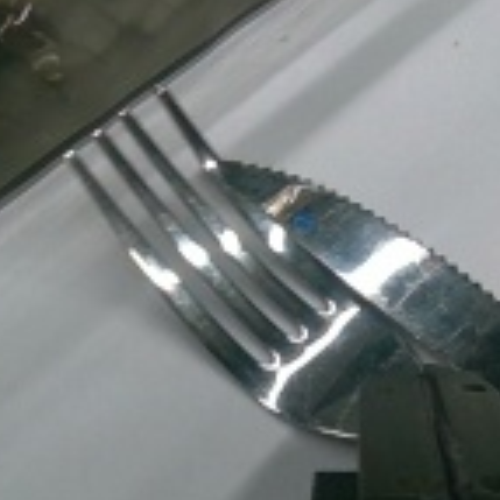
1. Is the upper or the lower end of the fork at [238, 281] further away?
Upper
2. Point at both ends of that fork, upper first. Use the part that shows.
[90, 132] and [372, 416]
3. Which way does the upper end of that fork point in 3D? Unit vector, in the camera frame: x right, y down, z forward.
x=-0.62, y=-0.61, z=0.49
